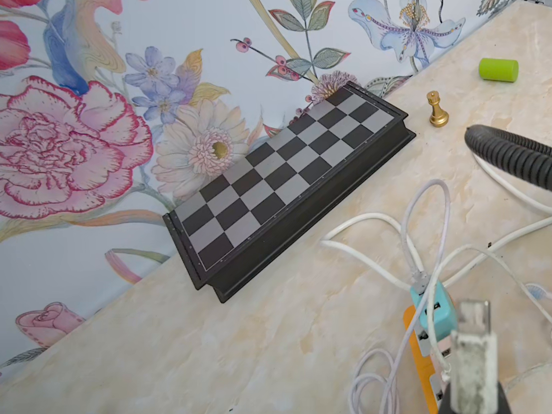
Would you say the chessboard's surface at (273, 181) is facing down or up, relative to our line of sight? Up
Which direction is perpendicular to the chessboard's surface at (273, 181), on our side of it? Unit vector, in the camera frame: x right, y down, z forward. (-0.56, -0.59, -0.58)
